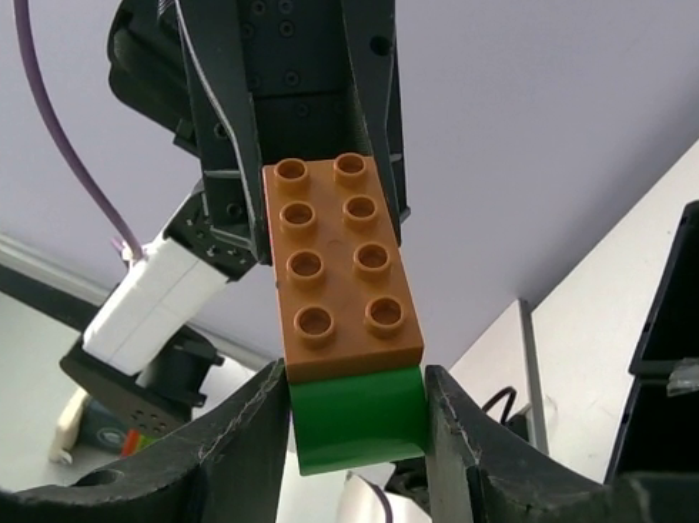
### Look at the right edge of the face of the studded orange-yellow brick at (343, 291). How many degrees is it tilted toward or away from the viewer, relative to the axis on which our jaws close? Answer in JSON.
{"direction": "none", "degrees": 0}

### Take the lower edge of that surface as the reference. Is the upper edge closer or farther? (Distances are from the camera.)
farther

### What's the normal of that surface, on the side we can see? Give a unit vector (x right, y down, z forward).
[-0.05, -0.60, -0.80]

